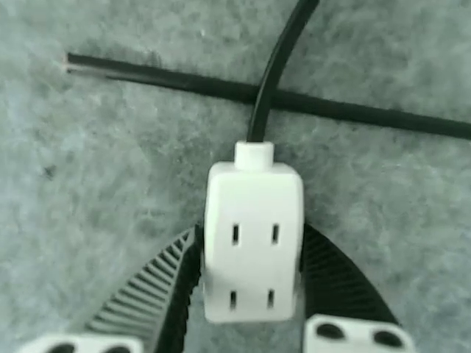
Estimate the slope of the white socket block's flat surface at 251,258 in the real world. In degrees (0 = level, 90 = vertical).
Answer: 5 degrees
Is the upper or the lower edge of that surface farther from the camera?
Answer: lower
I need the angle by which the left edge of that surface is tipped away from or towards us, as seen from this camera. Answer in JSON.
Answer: {"direction": "towards", "degrees": 5}
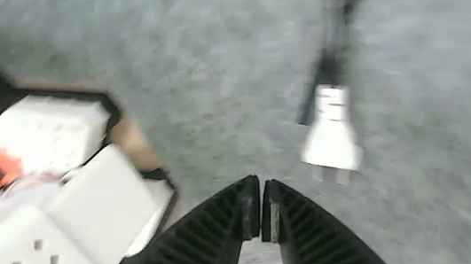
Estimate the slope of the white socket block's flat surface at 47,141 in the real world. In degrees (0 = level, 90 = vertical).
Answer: 5 degrees
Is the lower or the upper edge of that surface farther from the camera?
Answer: lower
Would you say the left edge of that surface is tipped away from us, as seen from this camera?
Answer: yes
